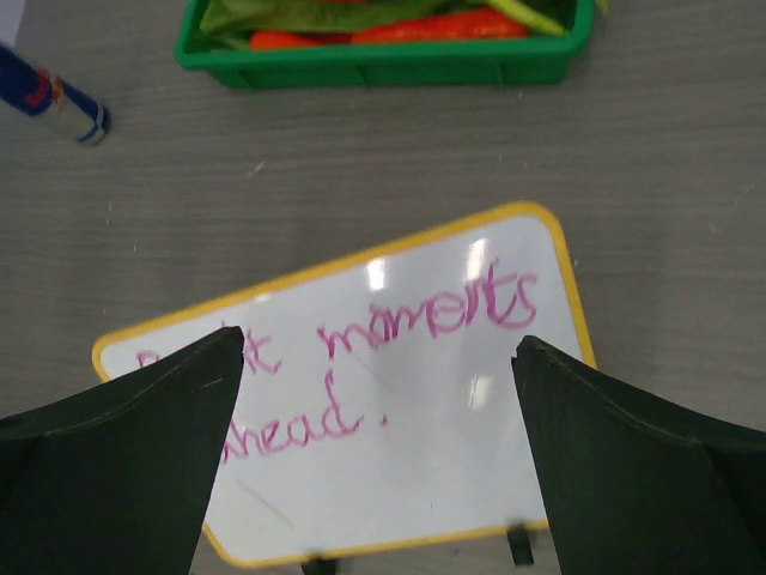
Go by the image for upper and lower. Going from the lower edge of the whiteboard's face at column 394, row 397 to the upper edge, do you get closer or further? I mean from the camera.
closer
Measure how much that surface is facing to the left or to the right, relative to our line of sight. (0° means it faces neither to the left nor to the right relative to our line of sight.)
9° left
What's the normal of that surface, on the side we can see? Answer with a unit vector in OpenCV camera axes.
[-0.15, 0.37, -0.92]
